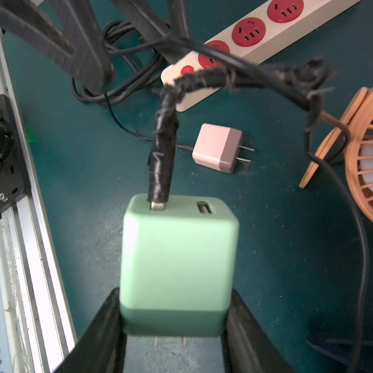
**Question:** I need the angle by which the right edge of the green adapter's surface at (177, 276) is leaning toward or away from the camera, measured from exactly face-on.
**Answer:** 5° away from the camera

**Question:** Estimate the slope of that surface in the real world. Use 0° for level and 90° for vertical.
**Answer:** 30°

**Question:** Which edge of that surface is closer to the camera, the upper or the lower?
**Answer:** the upper edge

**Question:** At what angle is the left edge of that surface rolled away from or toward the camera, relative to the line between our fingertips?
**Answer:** 2° toward the camera

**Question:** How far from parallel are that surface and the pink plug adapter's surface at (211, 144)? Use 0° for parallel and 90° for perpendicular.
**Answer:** 32°

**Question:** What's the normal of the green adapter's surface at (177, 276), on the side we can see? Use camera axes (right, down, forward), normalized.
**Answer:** x=0.12, y=0.16, z=-0.98

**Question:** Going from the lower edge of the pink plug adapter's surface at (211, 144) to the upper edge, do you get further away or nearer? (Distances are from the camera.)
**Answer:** further away

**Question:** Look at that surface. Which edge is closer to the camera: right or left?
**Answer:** the right edge

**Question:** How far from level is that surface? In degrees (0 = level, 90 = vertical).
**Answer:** 5°

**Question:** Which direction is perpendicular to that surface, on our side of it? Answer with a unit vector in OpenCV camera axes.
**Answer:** x=-0.26, y=-0.24, z=-0.94

